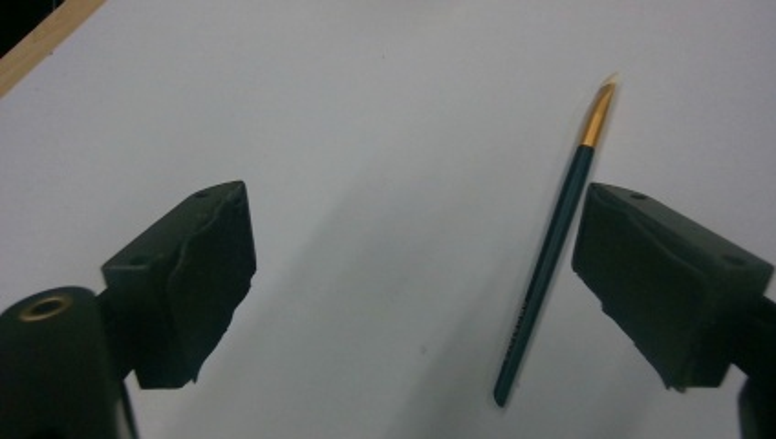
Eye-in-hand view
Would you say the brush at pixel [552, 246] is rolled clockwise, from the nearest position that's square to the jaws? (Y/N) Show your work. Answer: Ends: upper [609, 79]; lower [497, 404]
Axis, lower to upper (right, down, forward): [0.42, -0.87, 0.27]
Fingers: [0.00, -0.30, 0.95]
Result: Y
